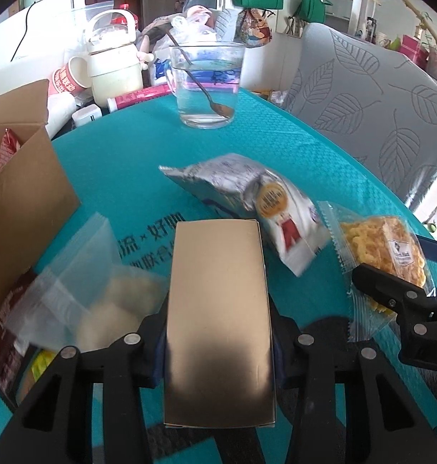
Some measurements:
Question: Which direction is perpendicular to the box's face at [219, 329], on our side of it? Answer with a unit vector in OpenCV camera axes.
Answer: x=0.02, y=-0.55, z=-0.84

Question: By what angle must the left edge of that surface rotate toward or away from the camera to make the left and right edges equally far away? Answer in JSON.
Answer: {"turn": "away", "degrees": 2}

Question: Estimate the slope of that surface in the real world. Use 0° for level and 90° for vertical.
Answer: 1 deg

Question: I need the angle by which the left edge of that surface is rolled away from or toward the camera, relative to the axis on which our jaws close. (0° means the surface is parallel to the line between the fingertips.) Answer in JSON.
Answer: {"direction": "none", "degrees": 0}

